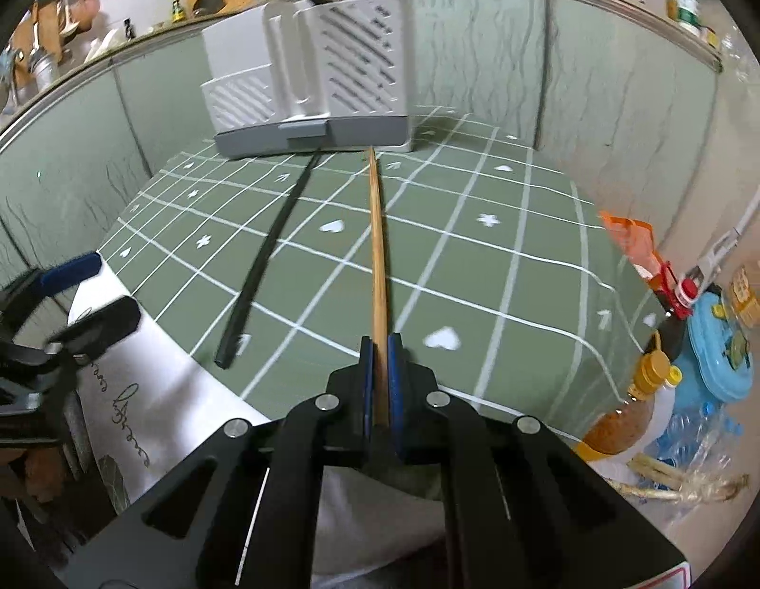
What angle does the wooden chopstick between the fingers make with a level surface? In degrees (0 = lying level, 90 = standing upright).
2 degrees
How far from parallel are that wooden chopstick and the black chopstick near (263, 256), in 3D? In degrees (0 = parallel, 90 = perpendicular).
7 degrees
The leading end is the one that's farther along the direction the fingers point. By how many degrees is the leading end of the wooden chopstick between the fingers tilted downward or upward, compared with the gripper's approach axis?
upward by 32 degrees
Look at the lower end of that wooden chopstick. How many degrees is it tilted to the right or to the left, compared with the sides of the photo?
to the right by 2 degrees
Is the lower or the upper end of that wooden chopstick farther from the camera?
the upper end
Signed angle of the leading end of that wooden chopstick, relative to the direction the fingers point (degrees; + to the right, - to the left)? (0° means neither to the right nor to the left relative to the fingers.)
-2
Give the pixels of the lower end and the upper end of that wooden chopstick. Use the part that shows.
(383, 425) and (373, 147)
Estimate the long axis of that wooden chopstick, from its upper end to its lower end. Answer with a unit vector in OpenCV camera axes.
(0.03, 0.77, -0.64)
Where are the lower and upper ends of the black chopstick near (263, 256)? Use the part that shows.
(220, 367) and (319, 150)
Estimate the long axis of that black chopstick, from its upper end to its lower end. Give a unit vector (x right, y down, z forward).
(-0.08, 0.80, -0.60)
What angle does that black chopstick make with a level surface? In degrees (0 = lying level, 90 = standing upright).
1 degree
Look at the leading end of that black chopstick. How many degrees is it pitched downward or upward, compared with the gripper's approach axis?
upward by 34 degrees
